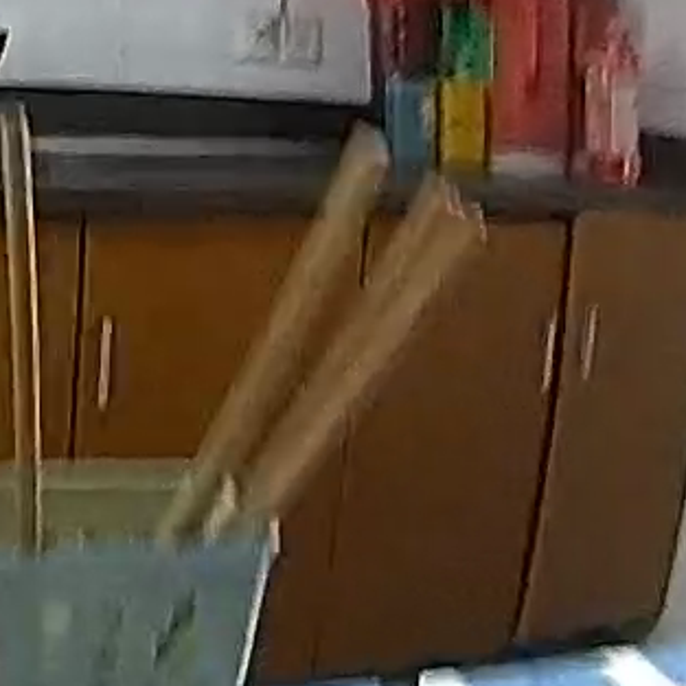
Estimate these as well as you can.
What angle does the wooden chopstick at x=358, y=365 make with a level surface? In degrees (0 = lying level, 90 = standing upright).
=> 60°
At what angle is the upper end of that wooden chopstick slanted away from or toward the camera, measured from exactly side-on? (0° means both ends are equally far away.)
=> toward by 7°
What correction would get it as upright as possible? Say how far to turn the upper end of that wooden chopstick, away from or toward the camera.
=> turn it toward the camera by 3°
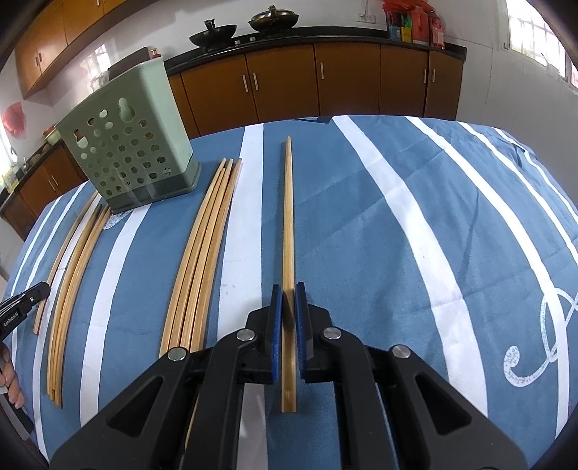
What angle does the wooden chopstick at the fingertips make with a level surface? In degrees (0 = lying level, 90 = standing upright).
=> 2°
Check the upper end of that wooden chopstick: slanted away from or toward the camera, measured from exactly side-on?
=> away
